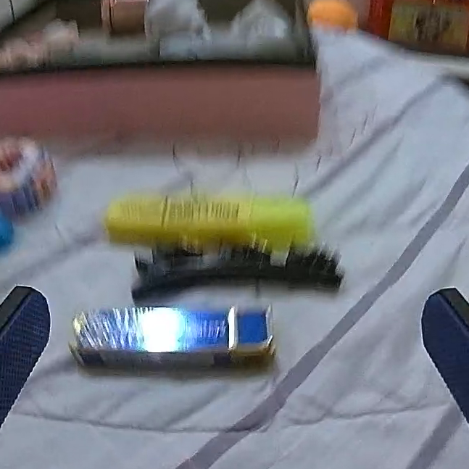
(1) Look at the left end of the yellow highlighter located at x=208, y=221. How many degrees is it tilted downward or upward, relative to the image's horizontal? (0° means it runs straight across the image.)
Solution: 0°
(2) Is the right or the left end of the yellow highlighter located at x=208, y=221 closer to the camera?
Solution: The right end
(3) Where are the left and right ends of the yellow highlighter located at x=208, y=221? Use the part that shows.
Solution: x=105, y=220 and x=312, y=221
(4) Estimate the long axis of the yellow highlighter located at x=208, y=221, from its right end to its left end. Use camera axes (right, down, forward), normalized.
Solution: x=-0.99, y=0.00, z=0.14
